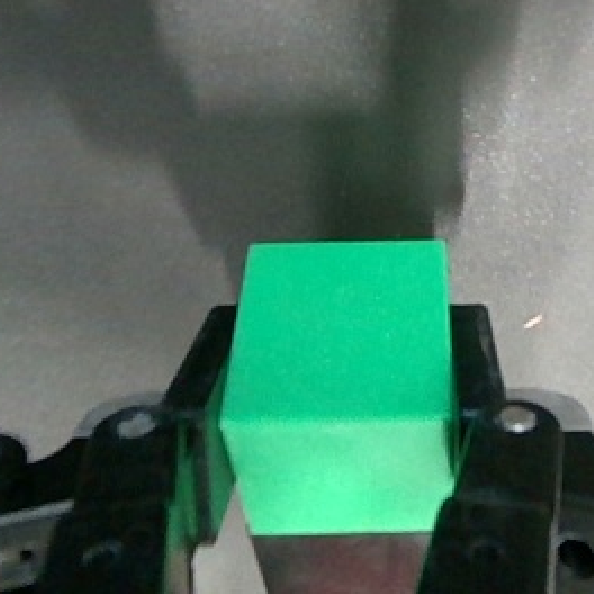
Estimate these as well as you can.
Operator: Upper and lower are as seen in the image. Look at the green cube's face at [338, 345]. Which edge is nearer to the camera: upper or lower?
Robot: the lower edge
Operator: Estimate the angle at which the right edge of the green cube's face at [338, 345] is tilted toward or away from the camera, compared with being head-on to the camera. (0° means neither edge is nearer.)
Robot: 5 deg toward the camera
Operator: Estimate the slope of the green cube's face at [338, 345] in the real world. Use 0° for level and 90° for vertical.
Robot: 88 deg
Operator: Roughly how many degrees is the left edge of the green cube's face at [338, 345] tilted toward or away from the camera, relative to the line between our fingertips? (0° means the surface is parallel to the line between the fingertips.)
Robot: 0 deg
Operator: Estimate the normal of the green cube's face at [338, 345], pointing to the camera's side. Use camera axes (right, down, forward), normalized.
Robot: [-0.11, -0.61, -0.78]
